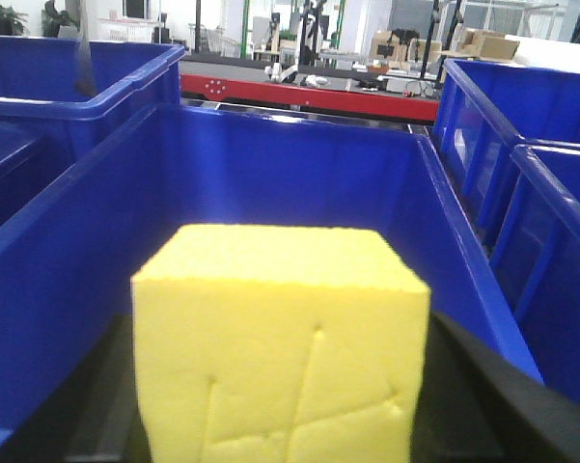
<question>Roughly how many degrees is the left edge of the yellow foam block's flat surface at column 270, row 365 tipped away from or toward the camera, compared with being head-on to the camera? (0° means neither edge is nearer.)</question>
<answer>5° toward the camera.</answer>
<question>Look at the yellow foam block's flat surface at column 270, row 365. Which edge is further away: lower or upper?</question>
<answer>The lower edge.</answer>
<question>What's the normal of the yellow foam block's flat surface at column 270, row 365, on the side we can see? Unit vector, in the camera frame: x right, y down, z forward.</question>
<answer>[0.10, 0.31, -0.95]</answer>
